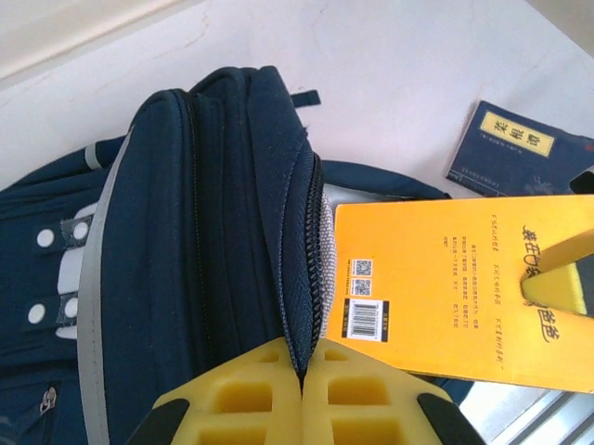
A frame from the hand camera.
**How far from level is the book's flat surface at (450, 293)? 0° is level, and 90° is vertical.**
25°

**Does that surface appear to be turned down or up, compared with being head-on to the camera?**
up

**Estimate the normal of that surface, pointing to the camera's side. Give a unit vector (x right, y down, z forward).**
[-0.40, -0.37, -0.84]

